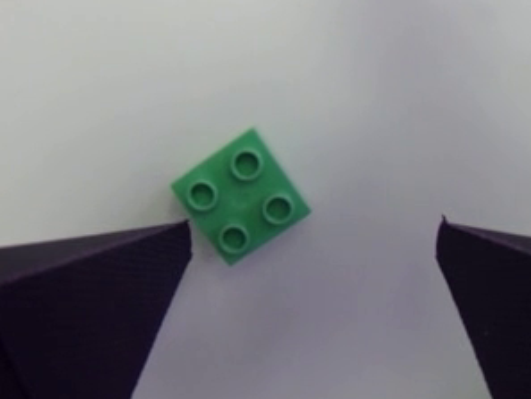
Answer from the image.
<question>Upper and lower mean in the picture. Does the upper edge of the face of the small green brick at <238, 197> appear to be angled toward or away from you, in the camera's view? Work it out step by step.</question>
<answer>Normal (right, down, forward): x=-0.03, y=0.22, z=-0.97
Result: Toward.</answer>
